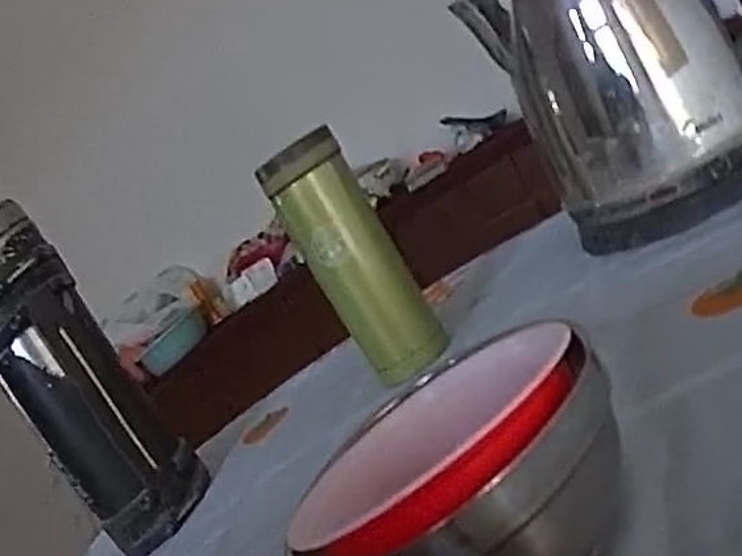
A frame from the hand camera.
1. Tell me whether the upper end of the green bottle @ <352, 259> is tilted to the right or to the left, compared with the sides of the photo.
left
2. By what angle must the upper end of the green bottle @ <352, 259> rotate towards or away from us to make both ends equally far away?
turn it away from us by 6 deg
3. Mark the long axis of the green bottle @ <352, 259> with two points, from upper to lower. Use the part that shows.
<285, 147> and <424, 369>
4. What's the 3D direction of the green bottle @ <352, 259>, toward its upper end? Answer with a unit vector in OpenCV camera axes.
[-0.56, -0.82, -0.13]
